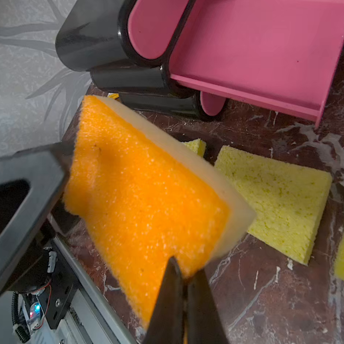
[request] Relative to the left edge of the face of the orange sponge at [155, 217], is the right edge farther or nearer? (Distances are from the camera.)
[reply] nearer
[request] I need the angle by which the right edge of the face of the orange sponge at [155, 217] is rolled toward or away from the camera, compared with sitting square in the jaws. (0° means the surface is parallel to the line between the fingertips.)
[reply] 40° toward the camera
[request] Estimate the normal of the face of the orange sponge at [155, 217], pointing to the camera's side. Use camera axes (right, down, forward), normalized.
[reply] [-0.68, 0.01, -0.73]
